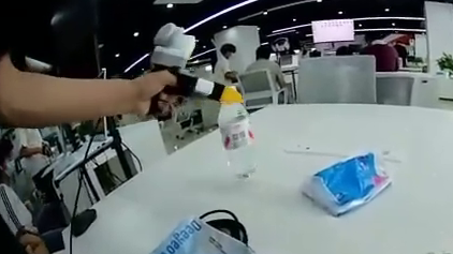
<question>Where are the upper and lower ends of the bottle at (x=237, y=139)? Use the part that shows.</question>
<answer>(x=229, y=100) and (x=246, y=177)</answer>
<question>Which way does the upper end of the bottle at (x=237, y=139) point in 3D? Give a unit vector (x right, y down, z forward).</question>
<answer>x=-0.23, y=-0.95, z=-0.22</answer>
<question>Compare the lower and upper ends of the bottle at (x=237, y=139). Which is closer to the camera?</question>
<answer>The upper end</answer>
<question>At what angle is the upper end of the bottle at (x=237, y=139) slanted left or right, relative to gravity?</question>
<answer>0°</answer>
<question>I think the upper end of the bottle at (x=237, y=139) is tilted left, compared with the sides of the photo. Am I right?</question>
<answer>Yep</answer>
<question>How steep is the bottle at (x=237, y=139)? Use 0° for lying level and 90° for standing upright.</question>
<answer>89°</answer>
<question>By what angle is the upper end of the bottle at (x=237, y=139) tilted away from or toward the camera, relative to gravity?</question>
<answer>0°</answer>
